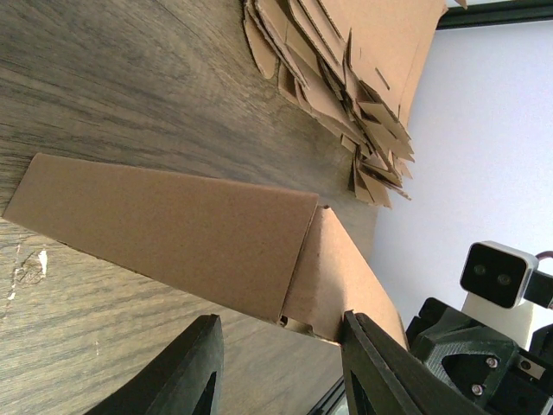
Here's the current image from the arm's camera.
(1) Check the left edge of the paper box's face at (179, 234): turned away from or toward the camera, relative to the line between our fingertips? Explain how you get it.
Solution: Normal (right, down, forward): [-0.41, -0.35, -0.84]
Line between the fingertips: [1.00, -0.01, -0.02]
Result: Away
